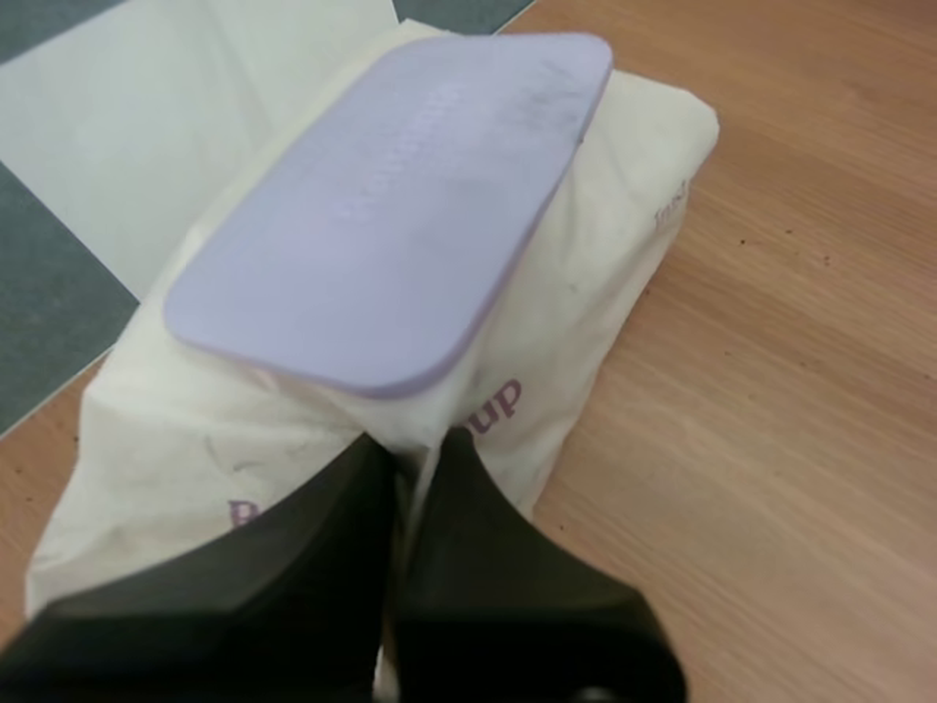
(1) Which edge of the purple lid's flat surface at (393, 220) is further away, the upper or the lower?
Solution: upper
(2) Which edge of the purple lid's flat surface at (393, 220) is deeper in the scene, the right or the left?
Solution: left
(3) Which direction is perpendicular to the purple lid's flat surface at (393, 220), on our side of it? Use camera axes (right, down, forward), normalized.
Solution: [-0.14, -0.53, -0.84]
